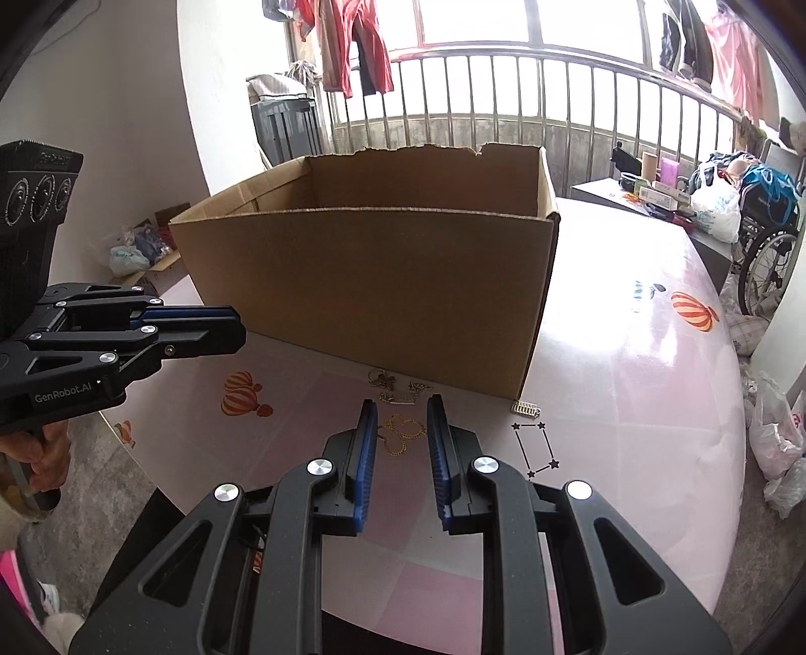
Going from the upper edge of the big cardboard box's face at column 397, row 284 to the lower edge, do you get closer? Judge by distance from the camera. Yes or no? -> No
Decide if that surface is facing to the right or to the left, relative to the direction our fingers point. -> Left
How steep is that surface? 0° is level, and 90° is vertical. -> 87°
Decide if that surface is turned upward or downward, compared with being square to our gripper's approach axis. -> Down
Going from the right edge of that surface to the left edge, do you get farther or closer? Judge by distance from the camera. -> Farther
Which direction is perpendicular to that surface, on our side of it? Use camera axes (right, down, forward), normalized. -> (-0.37, 0.66, -0.65)
